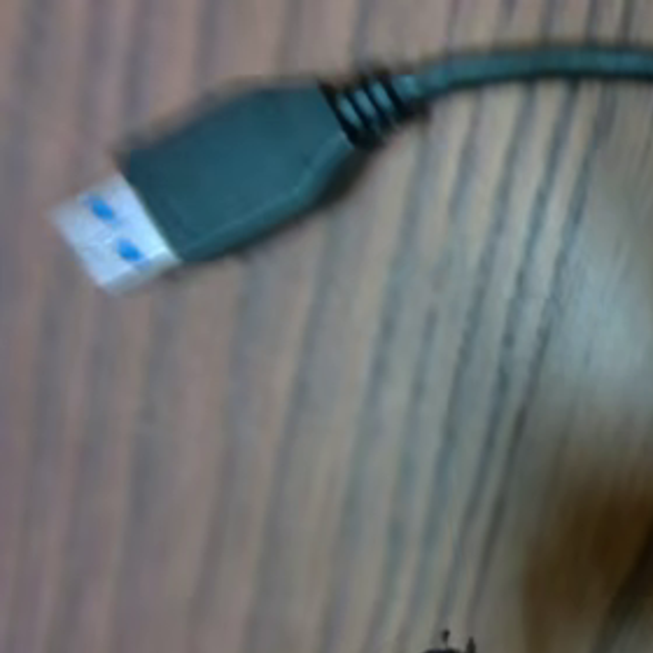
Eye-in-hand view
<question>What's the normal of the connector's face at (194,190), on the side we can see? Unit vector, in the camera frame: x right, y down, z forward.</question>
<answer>x=-0.48, y=0.05, z=-0.88</answer>
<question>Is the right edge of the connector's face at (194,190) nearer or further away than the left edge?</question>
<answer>Nearer</answer>
